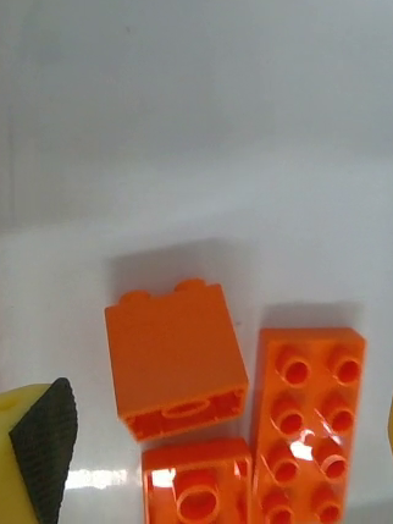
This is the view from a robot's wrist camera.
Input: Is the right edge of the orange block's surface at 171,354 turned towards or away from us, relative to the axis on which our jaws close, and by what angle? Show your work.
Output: Normal (right, down, forward): x=0.00, y=-0.52, z=-0.86
Line between the fingertips: x=1.00, y=0.00, z=-0.07
Result: away by 3 degrees
